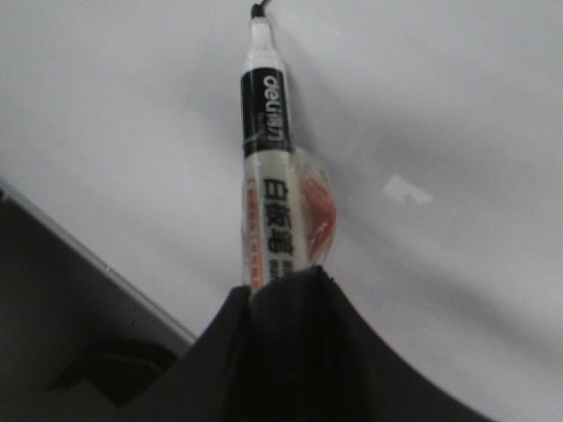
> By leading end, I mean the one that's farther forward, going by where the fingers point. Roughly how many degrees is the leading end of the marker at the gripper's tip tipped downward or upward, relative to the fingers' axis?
41 deg upward
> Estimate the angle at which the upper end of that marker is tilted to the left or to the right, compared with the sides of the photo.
5 deg to the left
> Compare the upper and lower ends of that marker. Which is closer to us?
The lower end
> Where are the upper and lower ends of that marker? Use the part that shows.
x=255, y=4 and x=279, y=289
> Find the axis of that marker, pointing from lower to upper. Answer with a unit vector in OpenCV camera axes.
x=-0.09, y=-0.89, z=0.45
